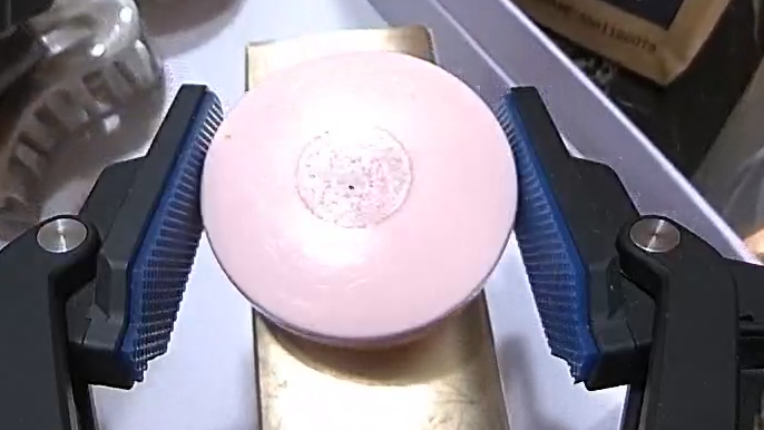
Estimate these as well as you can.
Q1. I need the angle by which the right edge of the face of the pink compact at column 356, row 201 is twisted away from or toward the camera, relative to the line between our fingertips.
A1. Toward the camera by 4 deg.

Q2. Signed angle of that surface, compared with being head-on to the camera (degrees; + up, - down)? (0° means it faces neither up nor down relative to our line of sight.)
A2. 18

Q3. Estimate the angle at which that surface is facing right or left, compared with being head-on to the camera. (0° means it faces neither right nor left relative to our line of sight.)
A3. Left by 4 deg.

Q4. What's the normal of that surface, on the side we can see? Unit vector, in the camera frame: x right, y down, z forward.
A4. (-0.04, -0.29, -0.96)

